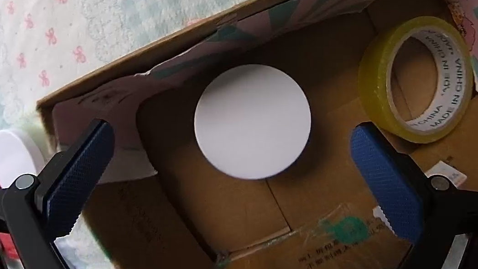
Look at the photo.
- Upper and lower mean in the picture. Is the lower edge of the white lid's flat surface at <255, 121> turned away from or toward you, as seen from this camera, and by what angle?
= Away by 8 deg
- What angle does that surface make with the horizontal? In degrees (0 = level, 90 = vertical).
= 3 deg
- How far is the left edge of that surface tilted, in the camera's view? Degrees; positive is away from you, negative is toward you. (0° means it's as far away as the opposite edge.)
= -6
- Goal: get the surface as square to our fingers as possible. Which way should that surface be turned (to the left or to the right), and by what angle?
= Turn it left by 1 deg
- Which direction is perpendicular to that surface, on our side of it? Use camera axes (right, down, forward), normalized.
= x=0.05, y=0.18, z=-0.98
